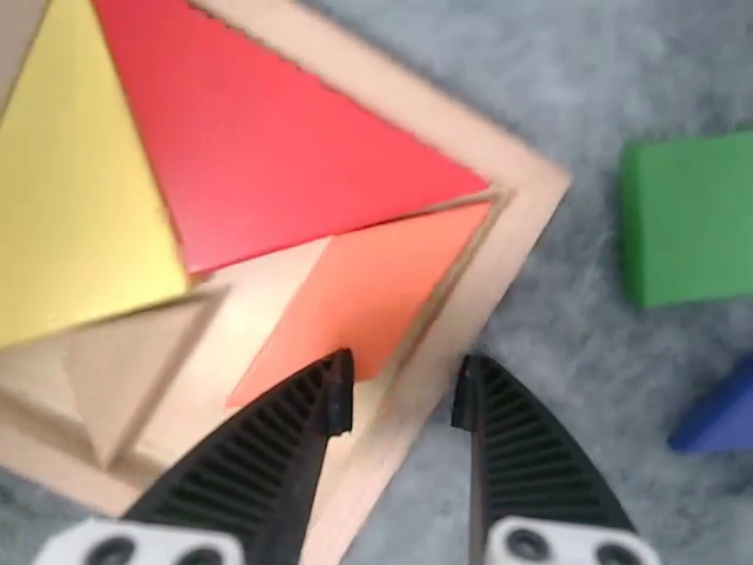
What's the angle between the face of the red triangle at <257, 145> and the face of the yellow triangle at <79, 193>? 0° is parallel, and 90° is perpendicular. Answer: 0°
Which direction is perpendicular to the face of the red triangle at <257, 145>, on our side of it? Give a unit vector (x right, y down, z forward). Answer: [0.00, 0.19, -0.98]
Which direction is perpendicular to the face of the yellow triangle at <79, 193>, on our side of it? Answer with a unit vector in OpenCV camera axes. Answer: [0.00, 0.19, -0.98]
